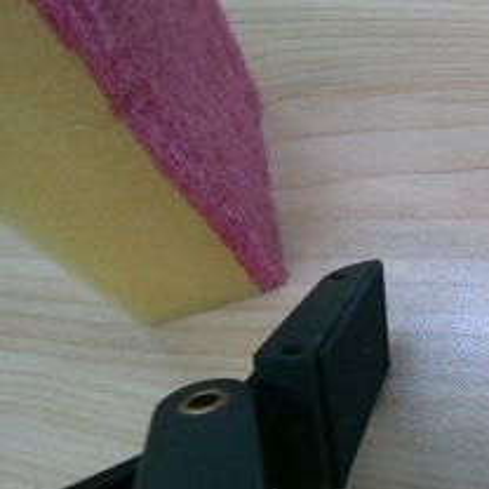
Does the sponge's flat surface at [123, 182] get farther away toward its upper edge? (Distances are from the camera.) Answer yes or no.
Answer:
no
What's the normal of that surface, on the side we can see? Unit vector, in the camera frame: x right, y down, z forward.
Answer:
[0.10, 0.78, -0.61]
